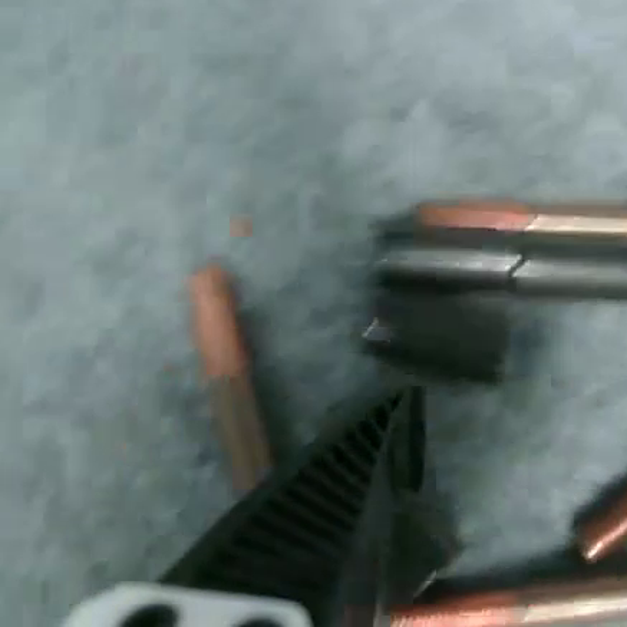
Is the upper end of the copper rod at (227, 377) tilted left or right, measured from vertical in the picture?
left

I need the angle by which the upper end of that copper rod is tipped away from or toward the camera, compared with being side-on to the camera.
22 deg away from the camera

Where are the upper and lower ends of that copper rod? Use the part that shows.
(200, 267) and (253, 488)

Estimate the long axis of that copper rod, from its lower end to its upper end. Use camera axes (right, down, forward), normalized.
[-0.27, -0.87, 0.41]

